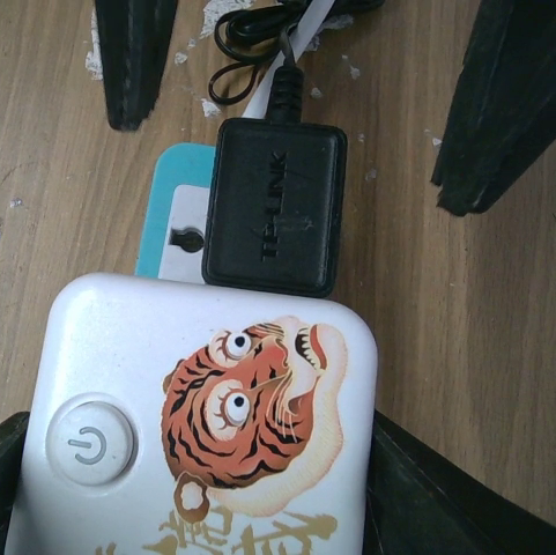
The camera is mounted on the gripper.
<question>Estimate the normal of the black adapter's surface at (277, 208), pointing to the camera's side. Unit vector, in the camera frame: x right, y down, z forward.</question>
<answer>x=0.09, y=-0.12, z=-0.99</answer>
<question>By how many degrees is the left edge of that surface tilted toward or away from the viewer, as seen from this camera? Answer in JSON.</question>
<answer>{"direction": "toward", "degrees": 5}</answer>
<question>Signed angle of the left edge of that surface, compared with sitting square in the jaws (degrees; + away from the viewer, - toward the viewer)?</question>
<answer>6</answer>
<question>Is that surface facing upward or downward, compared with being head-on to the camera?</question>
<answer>up</answer>
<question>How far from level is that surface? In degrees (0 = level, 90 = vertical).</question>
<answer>5 degrees</answer>
